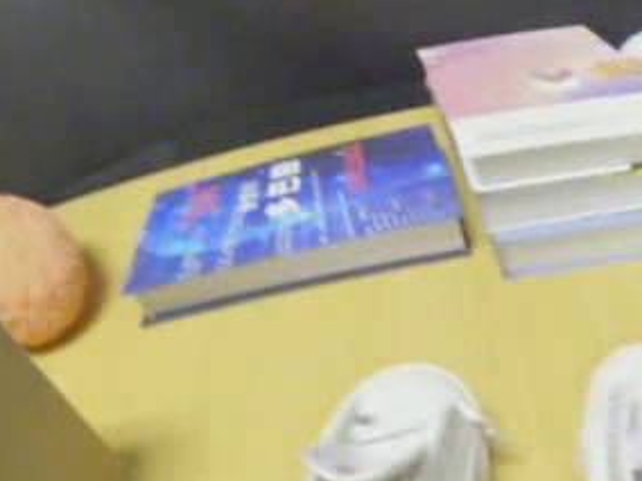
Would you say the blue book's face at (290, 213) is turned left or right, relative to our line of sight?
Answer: Left.
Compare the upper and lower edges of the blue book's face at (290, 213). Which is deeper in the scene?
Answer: Upper.
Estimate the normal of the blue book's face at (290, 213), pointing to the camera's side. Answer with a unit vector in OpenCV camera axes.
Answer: (-0.31, -0.79, -0.53)
